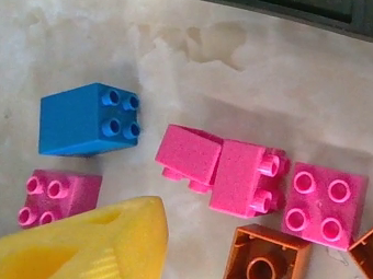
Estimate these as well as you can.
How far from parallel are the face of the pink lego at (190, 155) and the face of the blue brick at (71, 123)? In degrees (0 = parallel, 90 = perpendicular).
2 deg

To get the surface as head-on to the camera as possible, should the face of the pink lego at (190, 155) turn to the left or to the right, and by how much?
turn it right by 32 deg

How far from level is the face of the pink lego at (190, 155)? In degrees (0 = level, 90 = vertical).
1 deg

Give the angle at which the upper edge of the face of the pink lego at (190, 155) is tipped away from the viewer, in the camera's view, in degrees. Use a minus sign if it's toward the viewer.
5

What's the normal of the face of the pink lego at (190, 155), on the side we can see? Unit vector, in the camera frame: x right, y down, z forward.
[-0.53, -0.11, -0.84]

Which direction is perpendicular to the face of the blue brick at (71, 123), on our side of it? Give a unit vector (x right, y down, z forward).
[-0.54, -0.08, -0.84]

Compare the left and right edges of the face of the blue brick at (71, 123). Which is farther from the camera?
left

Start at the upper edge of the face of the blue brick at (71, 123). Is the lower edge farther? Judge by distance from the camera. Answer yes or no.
no

